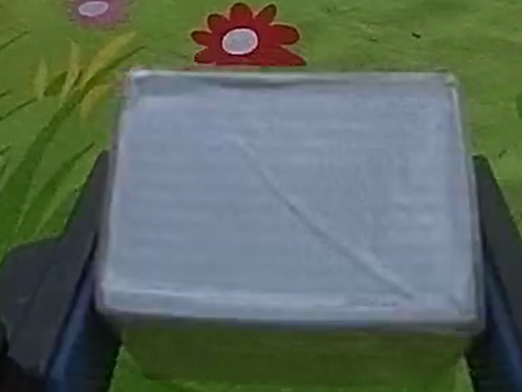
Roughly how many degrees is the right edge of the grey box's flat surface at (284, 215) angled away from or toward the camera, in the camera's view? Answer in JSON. {"direction": "toward", "degrees": 4}
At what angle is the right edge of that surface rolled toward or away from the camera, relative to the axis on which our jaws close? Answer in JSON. {"direction": "toward", "degrees": 4}
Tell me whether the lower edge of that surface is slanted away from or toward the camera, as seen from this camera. toward
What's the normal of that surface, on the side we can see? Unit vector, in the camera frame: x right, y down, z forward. (-0.09, -0.32, -0.94)
